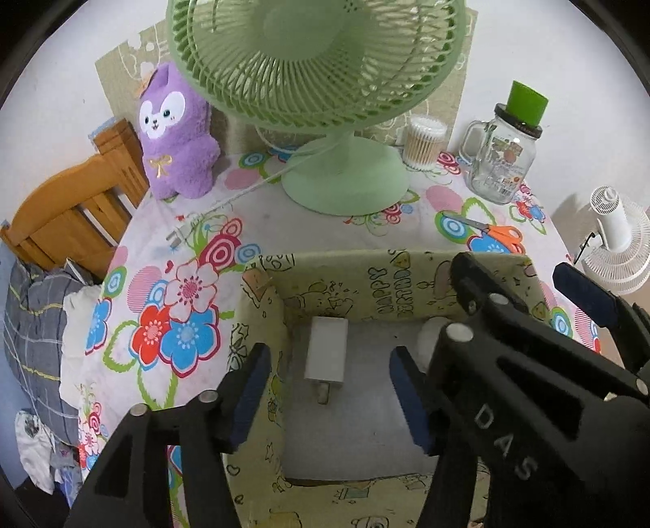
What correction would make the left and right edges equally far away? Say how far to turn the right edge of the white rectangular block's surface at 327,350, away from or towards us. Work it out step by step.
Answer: Normal (right, down, forward): x=-0.04, y=-0.54, z=-0.84
Result: Turn it 2 degrees away from us
